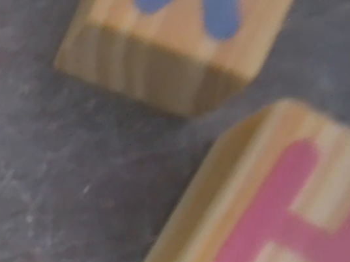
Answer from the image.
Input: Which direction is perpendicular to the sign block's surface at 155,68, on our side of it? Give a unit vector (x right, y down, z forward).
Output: [-0.24, 0.83, -0.51]
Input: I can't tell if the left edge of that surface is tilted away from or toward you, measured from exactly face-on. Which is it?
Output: away
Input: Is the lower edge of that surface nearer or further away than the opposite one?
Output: further away
